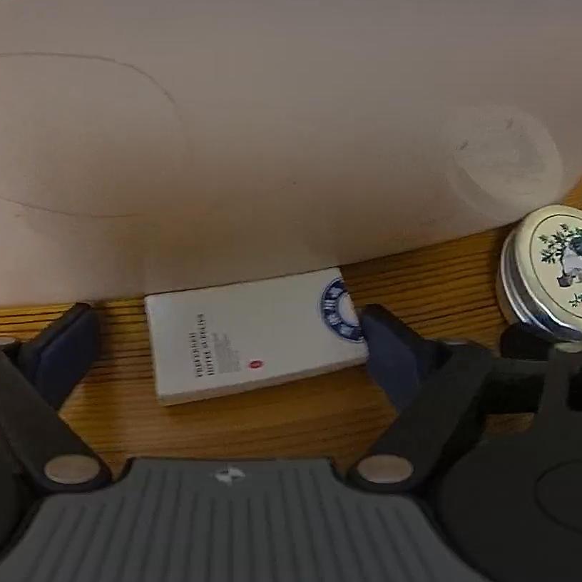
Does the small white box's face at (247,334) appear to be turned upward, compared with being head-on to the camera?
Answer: Yes.
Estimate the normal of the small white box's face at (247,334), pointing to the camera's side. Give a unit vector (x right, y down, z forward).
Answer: x=0.12, y=-0.45, z=-0.88
